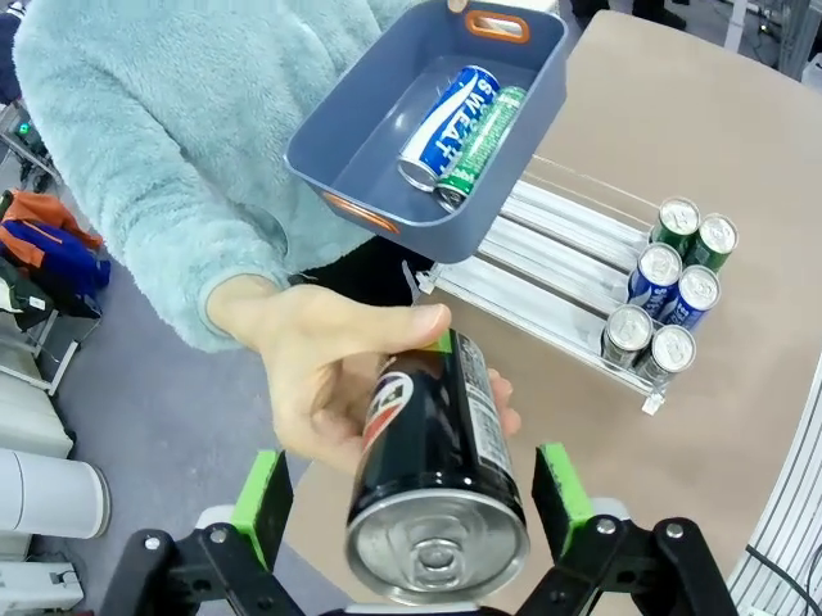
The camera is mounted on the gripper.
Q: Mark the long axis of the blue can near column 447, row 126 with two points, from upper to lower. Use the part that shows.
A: column 487, row 71 and column 407, row 181
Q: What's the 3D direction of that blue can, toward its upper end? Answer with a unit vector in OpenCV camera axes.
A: (0.53, -0.84, 0.15)
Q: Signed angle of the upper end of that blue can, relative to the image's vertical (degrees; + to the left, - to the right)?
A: -36
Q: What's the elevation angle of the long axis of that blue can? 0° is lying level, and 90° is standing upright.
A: 0 degrees
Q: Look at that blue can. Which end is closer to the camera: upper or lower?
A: lower
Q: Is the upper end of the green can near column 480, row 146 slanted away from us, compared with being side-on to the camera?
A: yes
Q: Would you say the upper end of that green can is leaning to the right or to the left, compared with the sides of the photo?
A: right
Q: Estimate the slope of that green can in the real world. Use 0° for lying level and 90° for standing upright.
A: 0 degrees
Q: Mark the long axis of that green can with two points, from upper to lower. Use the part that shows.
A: column 518, row 86 and column 442, row 207
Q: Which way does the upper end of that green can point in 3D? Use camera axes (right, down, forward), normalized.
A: (0.50, -0.85, 0.16)
